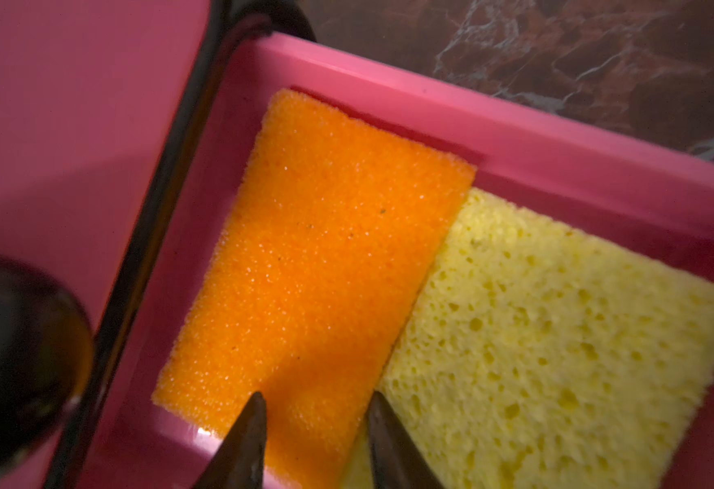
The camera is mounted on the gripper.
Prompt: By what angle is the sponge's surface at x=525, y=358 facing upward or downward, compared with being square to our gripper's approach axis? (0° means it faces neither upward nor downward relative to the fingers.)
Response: Up by 30°.

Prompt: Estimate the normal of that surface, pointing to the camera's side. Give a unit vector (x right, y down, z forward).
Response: x=0.00, y=-0.06, z=-1.00

